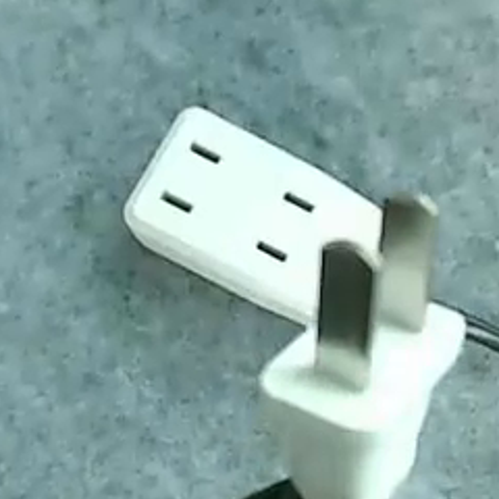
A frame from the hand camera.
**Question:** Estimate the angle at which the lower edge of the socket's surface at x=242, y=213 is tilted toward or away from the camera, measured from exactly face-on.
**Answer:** 17° toward the camera

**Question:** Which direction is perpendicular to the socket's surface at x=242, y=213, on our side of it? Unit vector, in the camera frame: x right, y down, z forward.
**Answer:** [-0.04, -0.25, -0.97]

